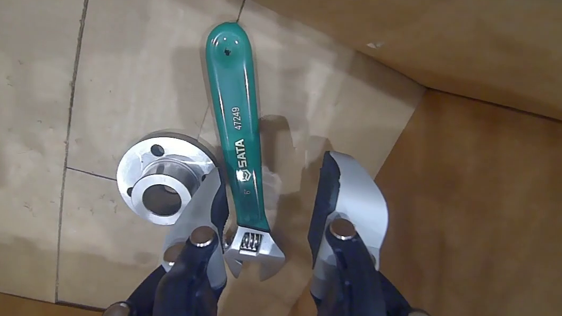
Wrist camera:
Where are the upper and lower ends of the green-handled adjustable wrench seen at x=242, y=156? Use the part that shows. x=226, y=22 and x=258, y=280
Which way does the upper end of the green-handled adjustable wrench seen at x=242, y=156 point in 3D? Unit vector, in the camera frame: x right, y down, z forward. [-0.06, -0.93, -0.37]
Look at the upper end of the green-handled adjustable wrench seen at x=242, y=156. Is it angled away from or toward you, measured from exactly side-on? toward
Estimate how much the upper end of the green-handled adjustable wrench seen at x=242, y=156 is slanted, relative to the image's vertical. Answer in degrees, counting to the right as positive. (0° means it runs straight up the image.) -7
